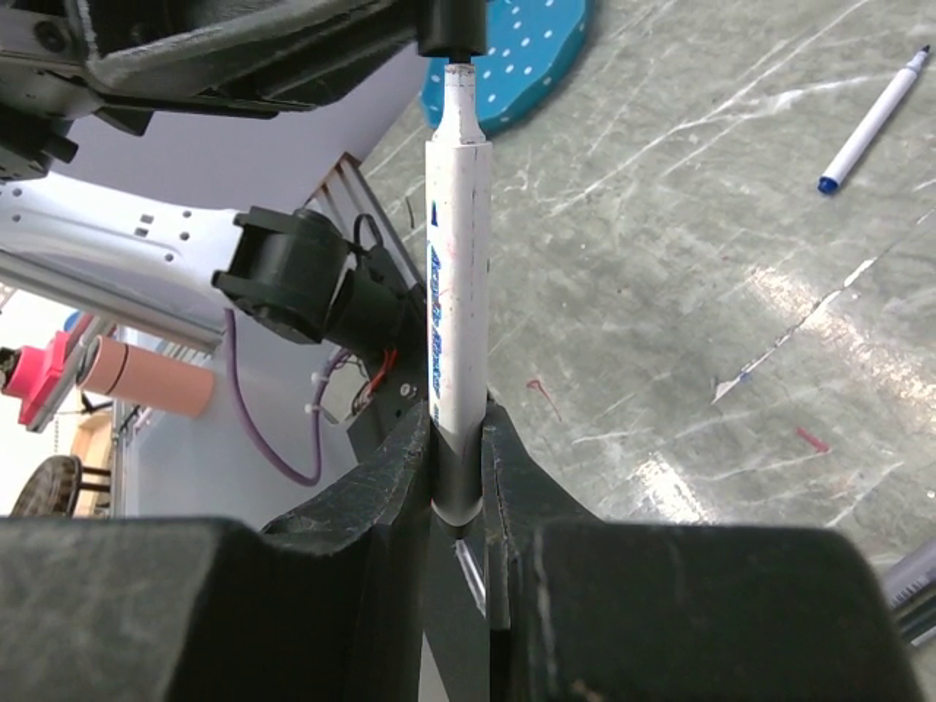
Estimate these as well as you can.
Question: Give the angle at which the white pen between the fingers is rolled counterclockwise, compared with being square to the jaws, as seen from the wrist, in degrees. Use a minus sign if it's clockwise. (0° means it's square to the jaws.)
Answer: -1

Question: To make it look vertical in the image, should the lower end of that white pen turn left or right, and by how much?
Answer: 0°

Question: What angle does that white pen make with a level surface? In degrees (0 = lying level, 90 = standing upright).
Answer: 35°

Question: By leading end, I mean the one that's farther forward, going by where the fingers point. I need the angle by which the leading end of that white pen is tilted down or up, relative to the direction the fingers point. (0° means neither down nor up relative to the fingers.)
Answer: 61° up

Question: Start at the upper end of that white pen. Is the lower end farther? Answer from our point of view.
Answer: yes

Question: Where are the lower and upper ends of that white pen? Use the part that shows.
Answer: (459,530) and (458,63)

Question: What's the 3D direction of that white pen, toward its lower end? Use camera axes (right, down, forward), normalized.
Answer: [0.00, 0.93, 0.37]

